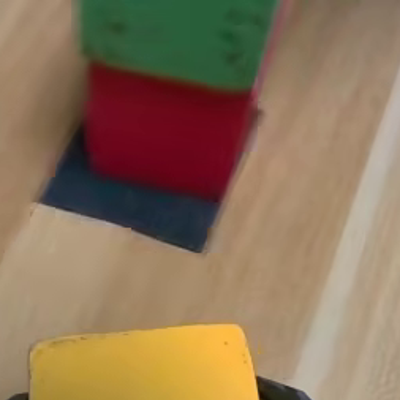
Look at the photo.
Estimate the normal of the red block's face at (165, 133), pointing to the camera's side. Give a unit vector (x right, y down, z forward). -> x=-0.21, y=0.72, z=-0.66
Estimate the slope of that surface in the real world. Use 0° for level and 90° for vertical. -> 89 degrees
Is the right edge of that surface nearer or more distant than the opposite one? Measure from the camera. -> Nearer
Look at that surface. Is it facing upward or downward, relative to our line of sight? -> Down
